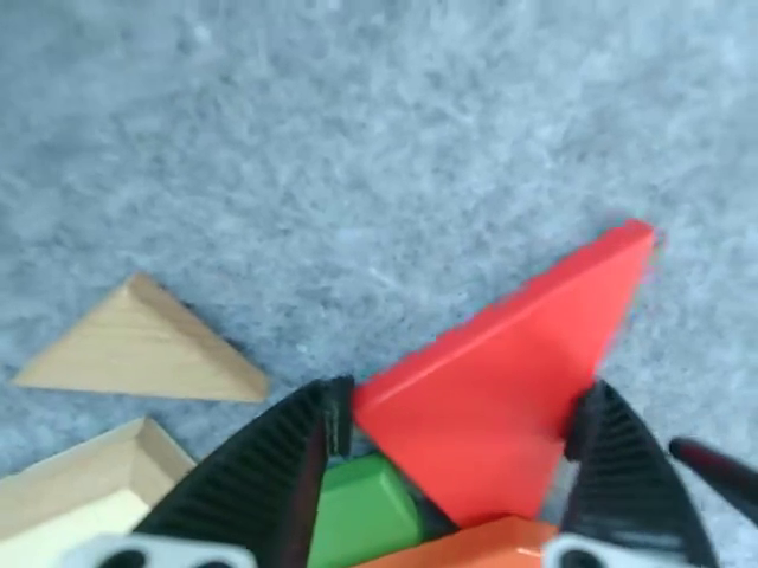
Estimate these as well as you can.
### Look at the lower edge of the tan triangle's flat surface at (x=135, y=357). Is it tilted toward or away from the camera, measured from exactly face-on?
Away.

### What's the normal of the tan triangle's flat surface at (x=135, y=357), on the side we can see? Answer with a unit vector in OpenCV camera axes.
x=0.02, y=0.48, z=-0.88

